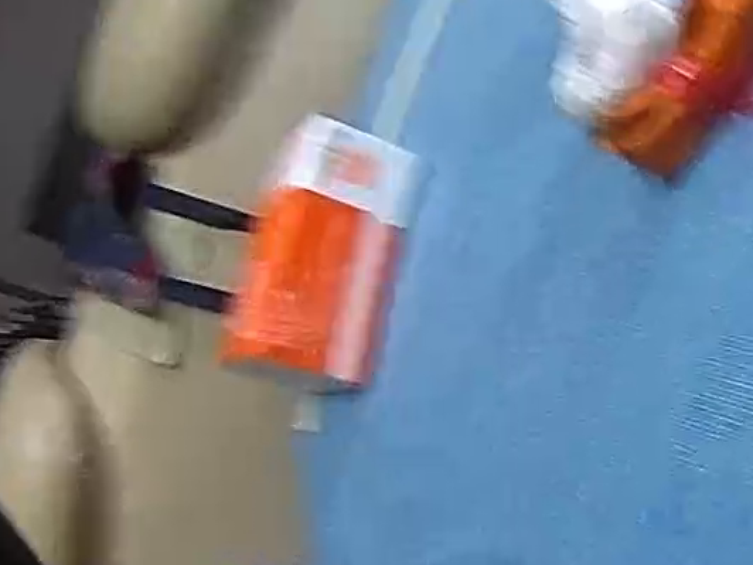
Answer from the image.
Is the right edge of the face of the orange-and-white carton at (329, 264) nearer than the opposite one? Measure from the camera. no
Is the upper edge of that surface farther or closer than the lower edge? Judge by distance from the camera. farther
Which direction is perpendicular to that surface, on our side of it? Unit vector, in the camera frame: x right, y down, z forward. (0.36, -0.12, -0.92)
